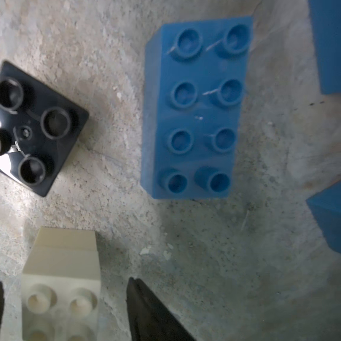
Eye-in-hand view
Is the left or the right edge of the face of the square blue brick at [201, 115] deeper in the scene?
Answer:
The right edge.
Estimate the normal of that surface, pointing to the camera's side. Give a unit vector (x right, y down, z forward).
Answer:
[0.42, 0.25, -0.87]
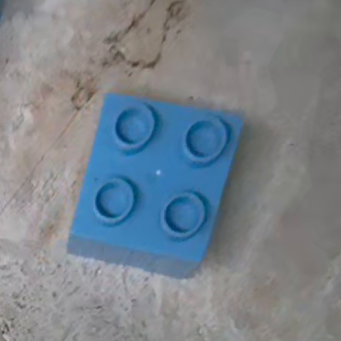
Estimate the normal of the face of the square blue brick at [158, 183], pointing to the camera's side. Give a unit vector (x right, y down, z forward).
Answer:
[0.22, -0.23, -0.95]
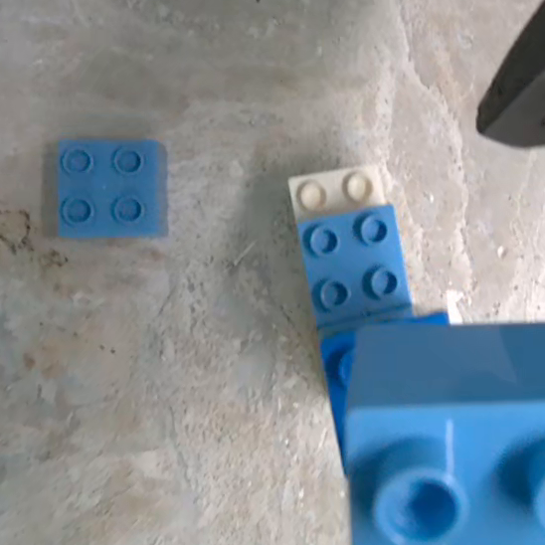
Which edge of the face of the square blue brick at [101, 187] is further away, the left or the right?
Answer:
The left edge.
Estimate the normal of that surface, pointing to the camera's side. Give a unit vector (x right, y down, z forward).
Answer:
[-0.09, 0.01, -1.00]
